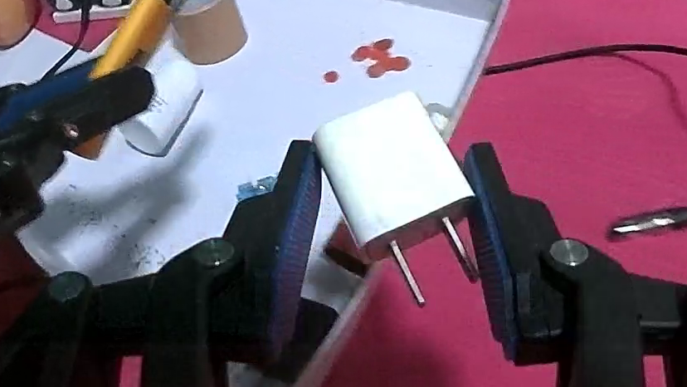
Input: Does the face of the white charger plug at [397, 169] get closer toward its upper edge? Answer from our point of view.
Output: no
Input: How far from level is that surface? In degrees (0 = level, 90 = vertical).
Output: 11 deg
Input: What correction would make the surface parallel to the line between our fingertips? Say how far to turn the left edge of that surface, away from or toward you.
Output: turn it toward me by 5 deg
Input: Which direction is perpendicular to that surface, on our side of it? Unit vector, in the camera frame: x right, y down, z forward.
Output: x=-0.16, y=-0.32, z=-0.93
